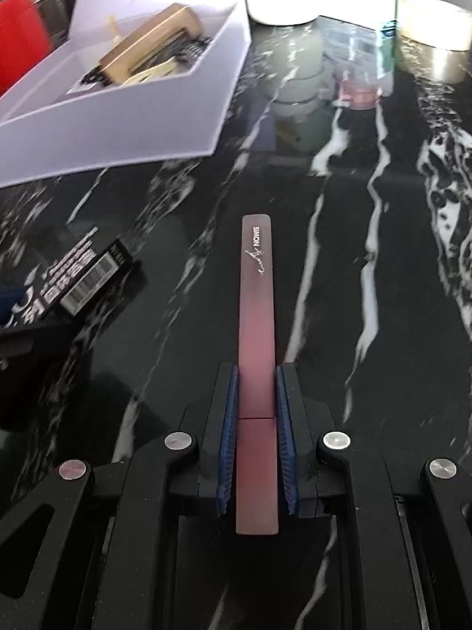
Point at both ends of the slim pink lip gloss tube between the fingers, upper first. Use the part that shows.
(255,214) and (256,534)
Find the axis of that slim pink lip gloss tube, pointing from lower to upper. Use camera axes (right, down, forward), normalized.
(0.03, -0.87, 0.49)
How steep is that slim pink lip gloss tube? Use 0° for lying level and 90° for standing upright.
2°
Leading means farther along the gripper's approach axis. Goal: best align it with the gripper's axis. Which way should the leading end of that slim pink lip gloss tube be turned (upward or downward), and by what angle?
Turn it downward by 40°
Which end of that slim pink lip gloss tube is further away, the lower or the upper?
The upper end
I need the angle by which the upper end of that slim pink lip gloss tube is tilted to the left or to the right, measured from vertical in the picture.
0°
